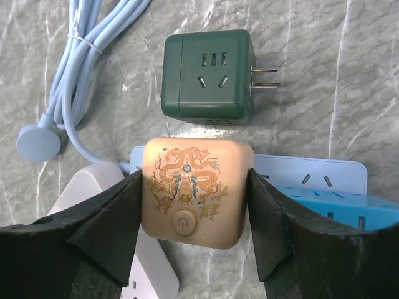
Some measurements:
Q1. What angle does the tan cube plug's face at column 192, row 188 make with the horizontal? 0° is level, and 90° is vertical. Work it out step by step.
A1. Normal (right, down, forward): [-0.22, -0.02, -0.98]
Up: [-0.30, 0.00, -0.95]
Result: 5°.

